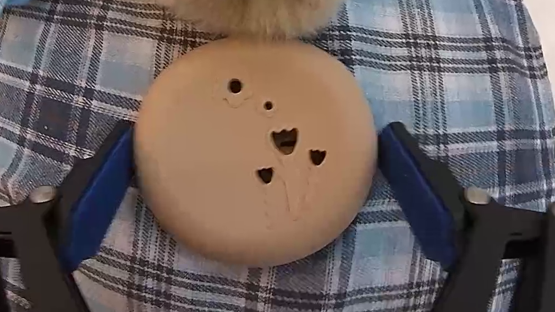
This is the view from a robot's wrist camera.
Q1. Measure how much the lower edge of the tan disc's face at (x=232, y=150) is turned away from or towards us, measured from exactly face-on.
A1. Towards by 8 degrees

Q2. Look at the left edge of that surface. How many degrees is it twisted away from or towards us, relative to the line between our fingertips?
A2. Away by 1 degree

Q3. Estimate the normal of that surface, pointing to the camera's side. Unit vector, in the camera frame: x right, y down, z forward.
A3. x=0.05, y=-0.12, z=-0.99

